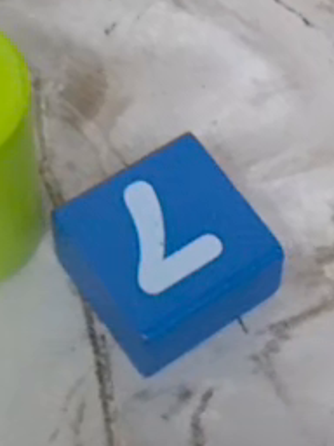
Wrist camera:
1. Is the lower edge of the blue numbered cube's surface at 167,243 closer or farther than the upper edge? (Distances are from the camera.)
closer
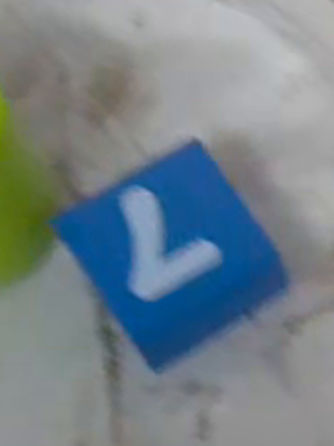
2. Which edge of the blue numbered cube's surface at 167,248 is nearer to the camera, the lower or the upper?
the lower edge
